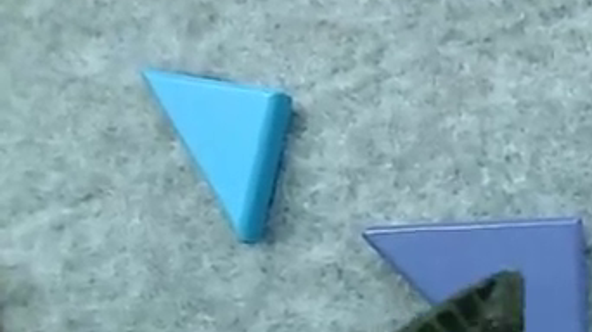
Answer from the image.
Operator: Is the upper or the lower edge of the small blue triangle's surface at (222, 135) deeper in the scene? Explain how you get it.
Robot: Normal (right, down, forward): x=-0.46, y=-0.11, z=-0.88
Result: upper
